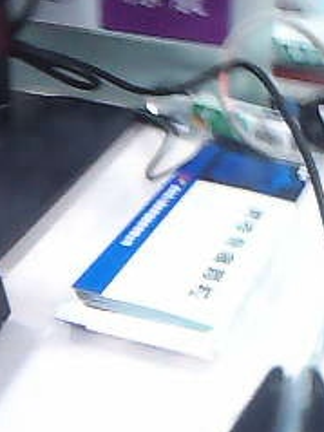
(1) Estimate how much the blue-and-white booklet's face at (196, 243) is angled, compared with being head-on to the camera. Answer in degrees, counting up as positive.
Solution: 53
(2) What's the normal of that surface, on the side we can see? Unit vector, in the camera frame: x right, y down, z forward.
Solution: (0.00, -0.81, -0.58)
